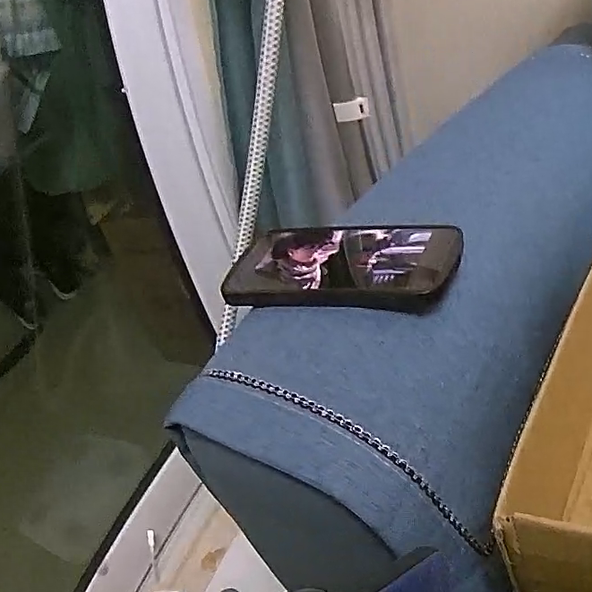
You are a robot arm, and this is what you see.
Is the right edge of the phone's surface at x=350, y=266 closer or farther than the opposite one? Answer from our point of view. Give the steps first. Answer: Normal (right, down, forward): (-0.28, -0.78, -0.55)
Result: closer
